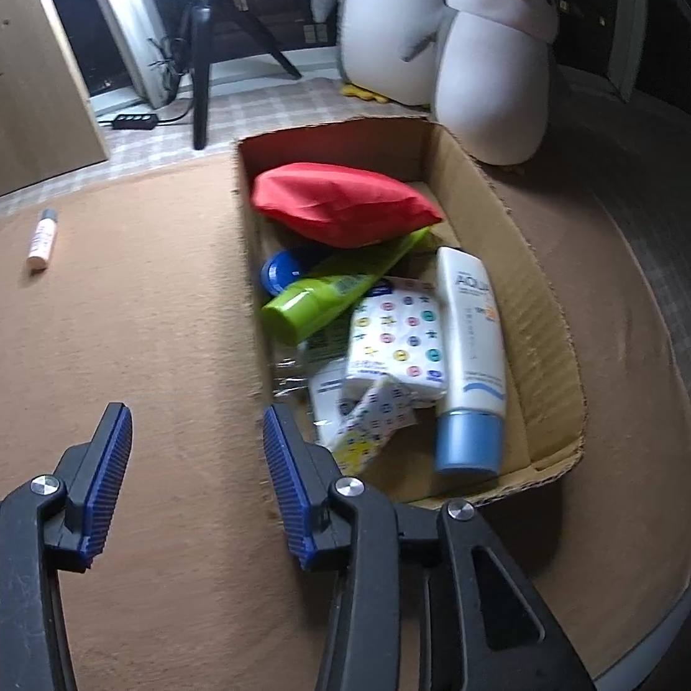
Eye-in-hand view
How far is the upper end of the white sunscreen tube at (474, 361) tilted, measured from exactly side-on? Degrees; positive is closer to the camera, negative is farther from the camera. -28
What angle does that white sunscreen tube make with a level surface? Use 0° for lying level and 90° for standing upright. 2 deg
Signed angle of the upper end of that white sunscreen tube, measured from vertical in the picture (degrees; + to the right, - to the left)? -3
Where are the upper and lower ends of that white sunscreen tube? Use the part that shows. (459, 245) and (472, 479)
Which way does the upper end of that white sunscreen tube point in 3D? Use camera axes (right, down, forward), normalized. [0.09, -0.88, 0.47]
